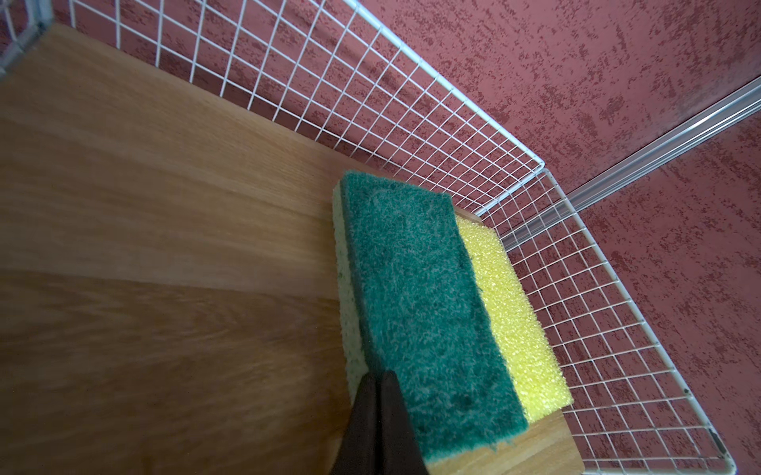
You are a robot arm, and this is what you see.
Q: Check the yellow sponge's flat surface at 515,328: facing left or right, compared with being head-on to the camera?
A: right
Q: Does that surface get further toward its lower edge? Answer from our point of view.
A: no
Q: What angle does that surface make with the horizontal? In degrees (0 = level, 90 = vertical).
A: 2 degrees
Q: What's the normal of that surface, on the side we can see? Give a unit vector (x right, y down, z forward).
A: x=0.59, y=-0.50, z=-0.64
